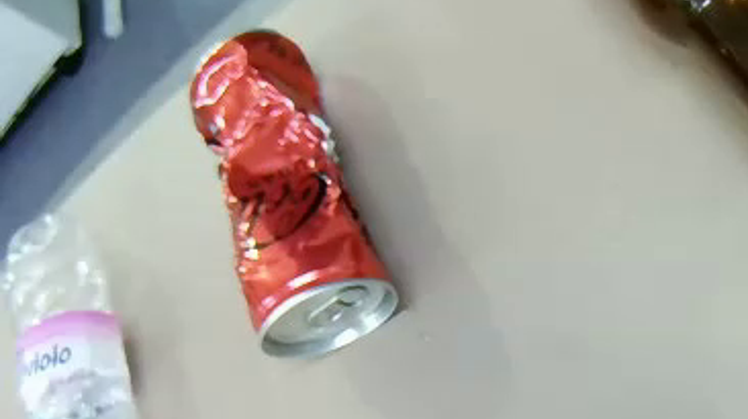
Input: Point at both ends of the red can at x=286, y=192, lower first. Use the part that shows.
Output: x=337, y=350 and x=245, y=31
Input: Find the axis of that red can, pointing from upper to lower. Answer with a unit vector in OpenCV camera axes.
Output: x=0.31, y=0.81, z=-0.50
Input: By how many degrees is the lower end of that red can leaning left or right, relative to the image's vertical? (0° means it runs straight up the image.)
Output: right by 16°
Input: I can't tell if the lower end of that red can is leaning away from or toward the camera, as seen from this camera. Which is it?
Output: toward the camera
